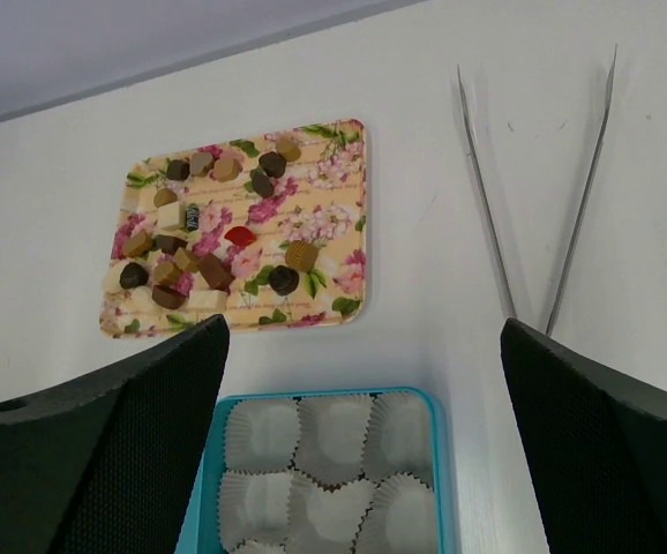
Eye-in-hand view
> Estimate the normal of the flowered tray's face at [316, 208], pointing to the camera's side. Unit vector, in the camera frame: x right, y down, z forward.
x=-0.35, y=-0.29, z=-0.89
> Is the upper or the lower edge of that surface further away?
upper
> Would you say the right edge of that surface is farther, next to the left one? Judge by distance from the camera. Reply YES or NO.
NO
